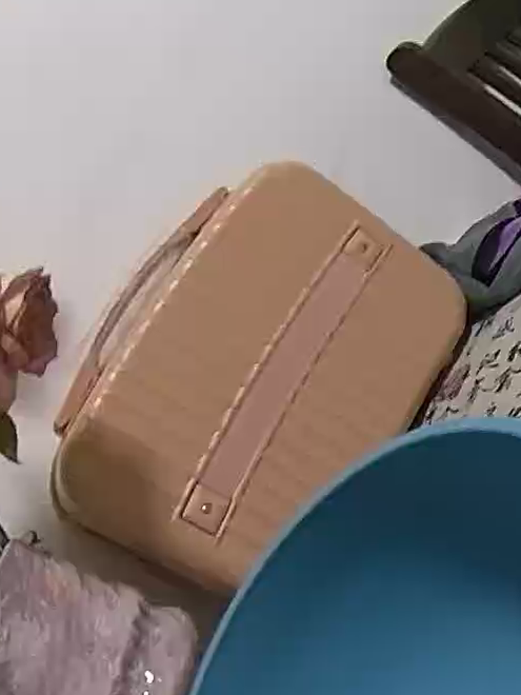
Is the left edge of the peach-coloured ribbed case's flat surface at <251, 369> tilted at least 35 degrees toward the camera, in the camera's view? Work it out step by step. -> Normal (right, down, forward): (0.31, -0.29, -0.91)
Result: no
